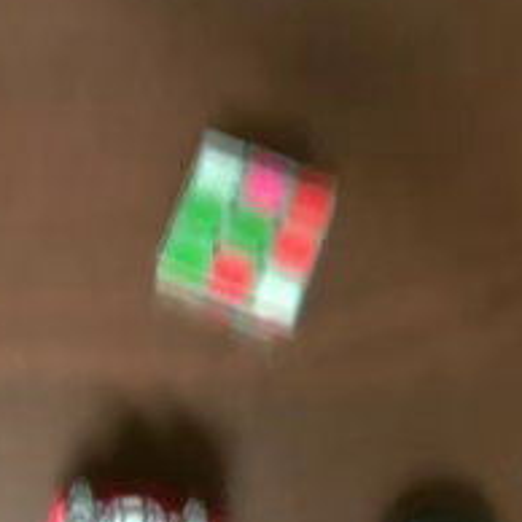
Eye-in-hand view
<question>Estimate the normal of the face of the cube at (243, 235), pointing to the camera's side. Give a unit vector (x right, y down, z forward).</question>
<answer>(0.13, -0.17, -0.98)</answer>
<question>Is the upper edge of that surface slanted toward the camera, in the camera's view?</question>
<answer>no</answer>
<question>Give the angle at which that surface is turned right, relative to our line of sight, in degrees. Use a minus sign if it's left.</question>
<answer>6</answer>
